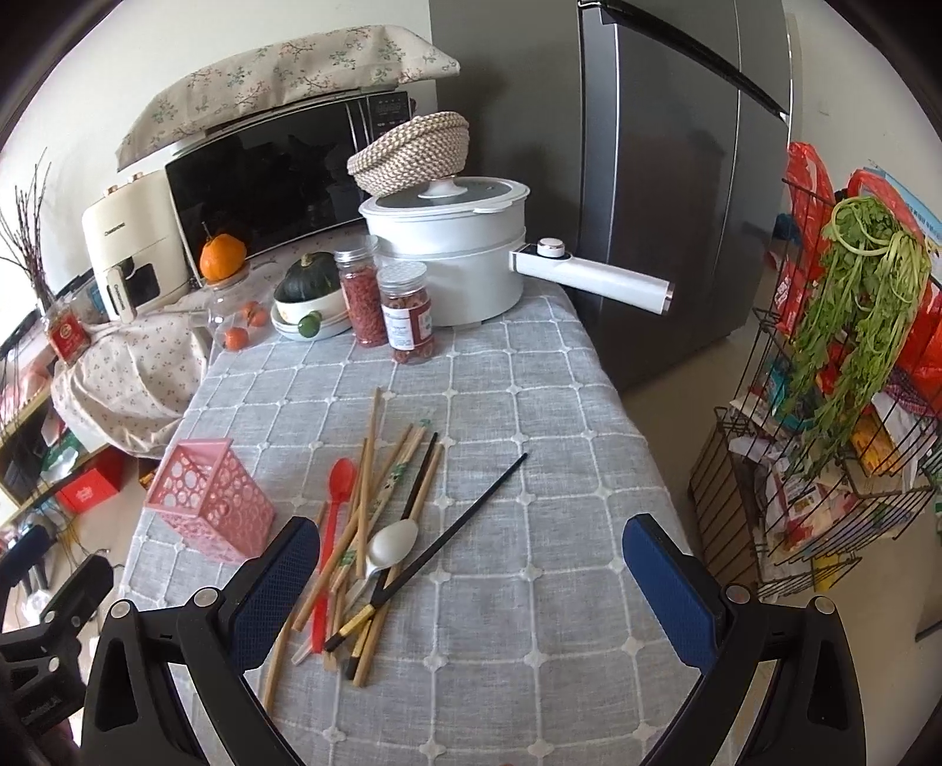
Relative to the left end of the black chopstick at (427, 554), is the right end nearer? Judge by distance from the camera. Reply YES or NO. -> NO
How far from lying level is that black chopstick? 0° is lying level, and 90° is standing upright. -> 4°
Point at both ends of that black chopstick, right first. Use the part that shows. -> (526, 452) and (324, 649)
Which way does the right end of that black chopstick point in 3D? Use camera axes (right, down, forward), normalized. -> x=0.64, y=-0.49, z=0.59
